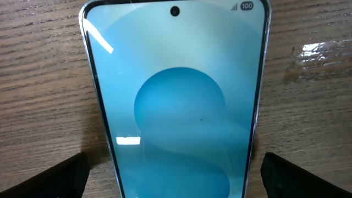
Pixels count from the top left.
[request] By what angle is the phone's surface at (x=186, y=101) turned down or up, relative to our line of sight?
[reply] 22° down
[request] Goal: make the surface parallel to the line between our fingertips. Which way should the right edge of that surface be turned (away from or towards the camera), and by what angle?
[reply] turn it 3° towards the camera
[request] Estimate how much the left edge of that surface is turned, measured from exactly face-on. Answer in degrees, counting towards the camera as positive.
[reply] 6
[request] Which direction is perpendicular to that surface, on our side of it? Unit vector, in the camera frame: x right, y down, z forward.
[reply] x=0.05, y=0.36, z=-0.93
